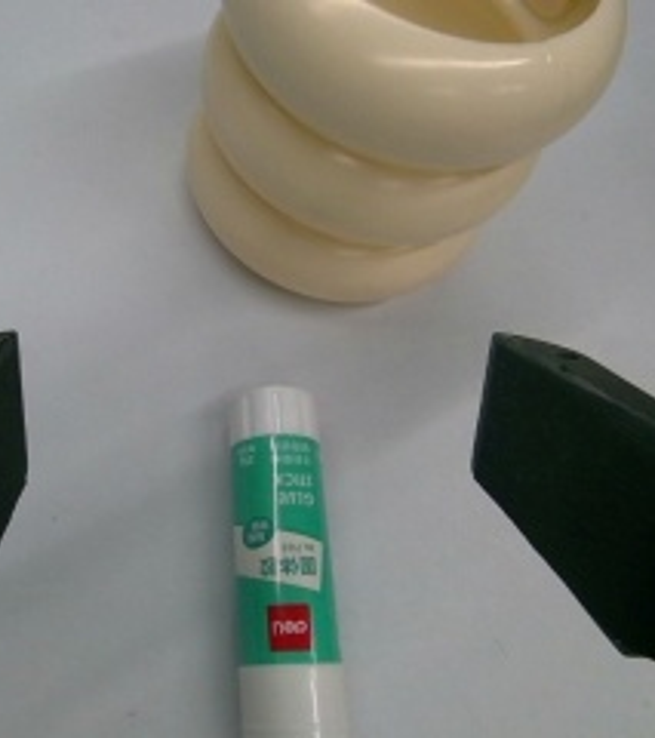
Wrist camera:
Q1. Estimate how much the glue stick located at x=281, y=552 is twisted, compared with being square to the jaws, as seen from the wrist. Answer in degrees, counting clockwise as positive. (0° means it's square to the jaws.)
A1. -2

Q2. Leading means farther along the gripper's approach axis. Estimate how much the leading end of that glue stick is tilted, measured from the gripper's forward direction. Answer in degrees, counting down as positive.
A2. -51

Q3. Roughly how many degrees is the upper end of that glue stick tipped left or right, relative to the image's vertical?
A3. Left by 4°.

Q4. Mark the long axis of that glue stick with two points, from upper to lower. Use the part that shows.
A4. x=271, y=388 and x=293, y=737

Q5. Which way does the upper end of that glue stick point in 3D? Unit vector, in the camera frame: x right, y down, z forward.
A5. [-0.09, -0.93, 0.36]

